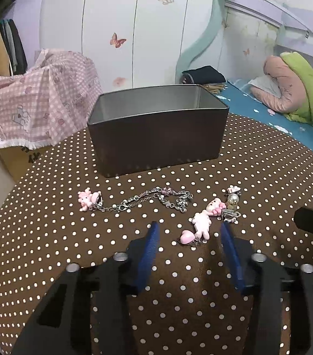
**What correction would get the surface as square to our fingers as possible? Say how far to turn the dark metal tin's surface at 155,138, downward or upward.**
Turn it 34° up

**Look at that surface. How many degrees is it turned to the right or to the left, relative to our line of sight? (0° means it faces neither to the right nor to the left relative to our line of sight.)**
12° right

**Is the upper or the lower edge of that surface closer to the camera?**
Upper

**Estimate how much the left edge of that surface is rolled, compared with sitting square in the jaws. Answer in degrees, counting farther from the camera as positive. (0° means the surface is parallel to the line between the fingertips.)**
-19

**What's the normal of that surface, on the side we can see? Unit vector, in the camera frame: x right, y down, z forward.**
x=0.19, y=0.70, z=-0.69

